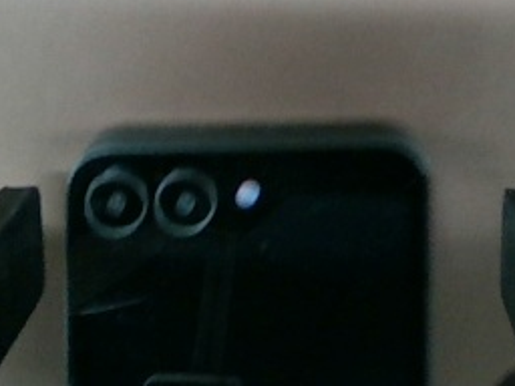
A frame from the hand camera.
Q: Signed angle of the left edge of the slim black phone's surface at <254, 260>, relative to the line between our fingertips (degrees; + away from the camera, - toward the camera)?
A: -7
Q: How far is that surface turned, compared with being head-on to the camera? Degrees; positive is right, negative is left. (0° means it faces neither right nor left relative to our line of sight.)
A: 3
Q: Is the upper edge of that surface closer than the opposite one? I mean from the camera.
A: Yes.
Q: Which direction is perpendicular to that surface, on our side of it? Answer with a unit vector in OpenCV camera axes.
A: x=0.05, y=0.32, z=-0.95
